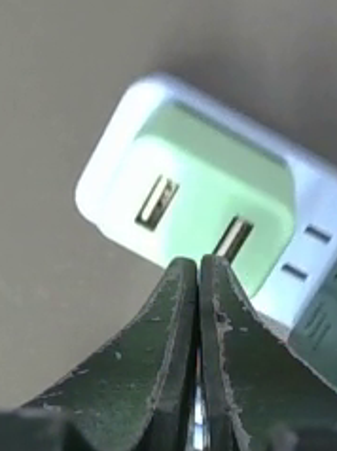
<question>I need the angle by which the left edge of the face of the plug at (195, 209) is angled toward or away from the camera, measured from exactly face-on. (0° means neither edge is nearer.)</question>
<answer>7 deg away</answer>
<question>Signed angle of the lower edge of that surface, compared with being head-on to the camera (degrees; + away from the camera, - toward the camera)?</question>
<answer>13</answer>
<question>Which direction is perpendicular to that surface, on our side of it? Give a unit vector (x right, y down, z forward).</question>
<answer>(-0.16, 0.25, -0.96)</answer>
